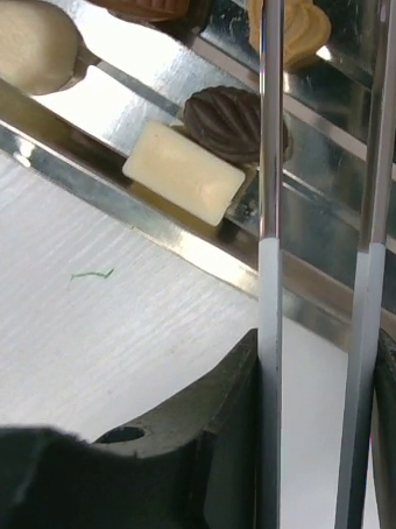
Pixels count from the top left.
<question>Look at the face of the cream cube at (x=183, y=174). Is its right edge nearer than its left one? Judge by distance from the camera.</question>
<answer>yes</answer>
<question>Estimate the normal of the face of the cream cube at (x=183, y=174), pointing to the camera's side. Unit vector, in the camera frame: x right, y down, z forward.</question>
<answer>x=-0.25, y=0.26, z=-0.93</answer>
